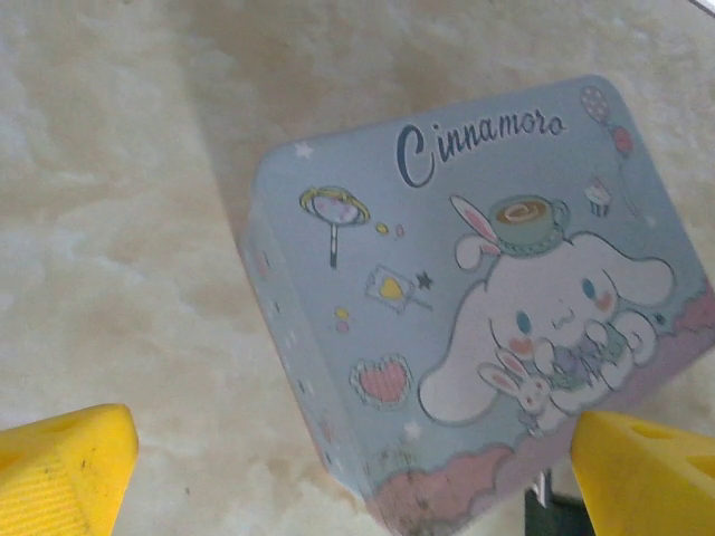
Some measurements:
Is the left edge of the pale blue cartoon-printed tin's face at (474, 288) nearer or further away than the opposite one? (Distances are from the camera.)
Nearer
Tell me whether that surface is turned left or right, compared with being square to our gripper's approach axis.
Right
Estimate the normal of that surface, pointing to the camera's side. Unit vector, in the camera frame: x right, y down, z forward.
x=0.34, y=-0.22, z=-0.91
